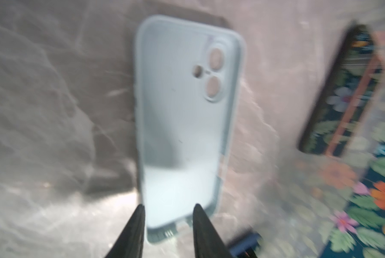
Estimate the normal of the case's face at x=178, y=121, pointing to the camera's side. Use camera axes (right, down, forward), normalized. x=0.56, y=0.29, z=-0.78
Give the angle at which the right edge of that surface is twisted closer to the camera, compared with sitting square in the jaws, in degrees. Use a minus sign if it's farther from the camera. -25
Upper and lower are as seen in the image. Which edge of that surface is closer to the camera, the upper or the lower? the upper edge
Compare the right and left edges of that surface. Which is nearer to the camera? the left edge
